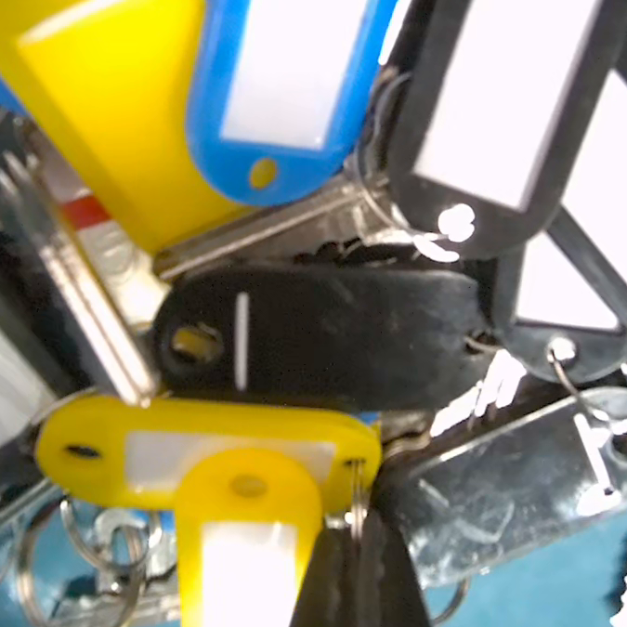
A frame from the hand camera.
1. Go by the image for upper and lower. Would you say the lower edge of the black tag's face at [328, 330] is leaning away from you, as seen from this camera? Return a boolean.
True
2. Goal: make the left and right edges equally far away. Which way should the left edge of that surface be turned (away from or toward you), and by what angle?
Turn it 6 deg away from me.
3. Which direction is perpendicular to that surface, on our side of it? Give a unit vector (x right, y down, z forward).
x=0.07, y=0.47, z=-0.88
